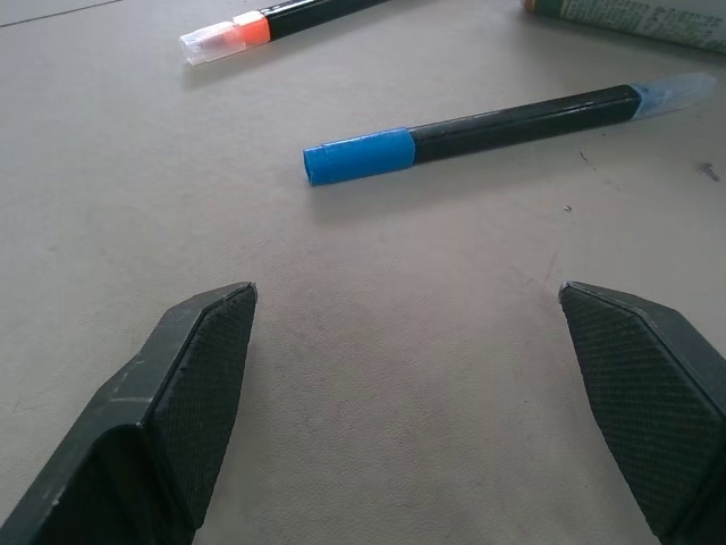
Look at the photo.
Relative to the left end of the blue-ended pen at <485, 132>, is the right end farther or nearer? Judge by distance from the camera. farther
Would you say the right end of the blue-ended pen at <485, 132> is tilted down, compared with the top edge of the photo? nope
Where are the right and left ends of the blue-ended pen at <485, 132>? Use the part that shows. <716, 82> and <306, 171>
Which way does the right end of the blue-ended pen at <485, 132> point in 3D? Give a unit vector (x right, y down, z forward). [0.95, -0.25, 0.17]
